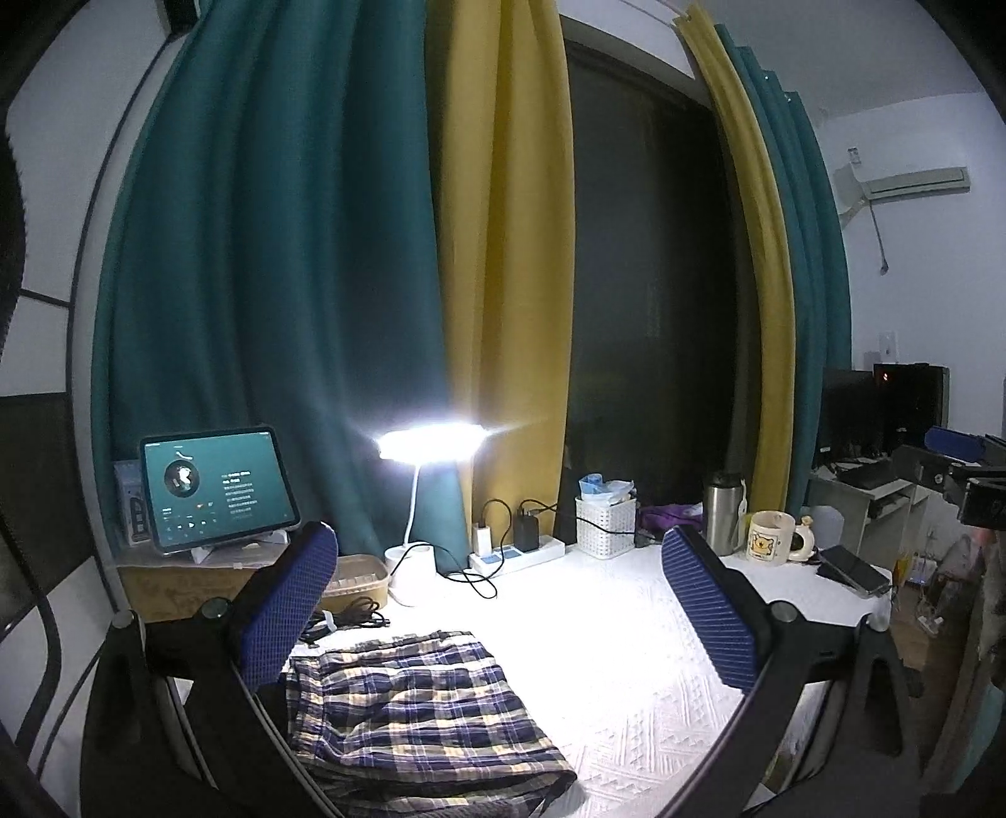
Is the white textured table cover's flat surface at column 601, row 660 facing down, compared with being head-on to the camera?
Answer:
No
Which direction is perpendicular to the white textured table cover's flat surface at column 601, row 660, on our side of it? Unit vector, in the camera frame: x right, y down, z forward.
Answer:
(-0.03, -0.99, -0.10)
